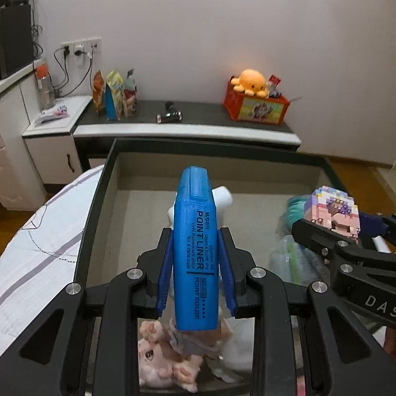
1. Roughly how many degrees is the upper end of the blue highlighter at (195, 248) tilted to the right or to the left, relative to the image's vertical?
To the left by 2 deg.
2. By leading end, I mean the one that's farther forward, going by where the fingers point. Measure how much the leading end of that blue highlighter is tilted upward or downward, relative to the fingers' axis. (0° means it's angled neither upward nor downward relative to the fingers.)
Upward by 45 deg.
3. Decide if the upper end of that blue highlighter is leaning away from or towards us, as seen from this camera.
Away from us.
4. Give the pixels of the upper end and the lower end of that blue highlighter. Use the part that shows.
(193, 166) and (197, 330)
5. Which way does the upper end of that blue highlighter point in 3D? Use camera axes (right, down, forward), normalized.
(-0.03, -0.91, 0.42)
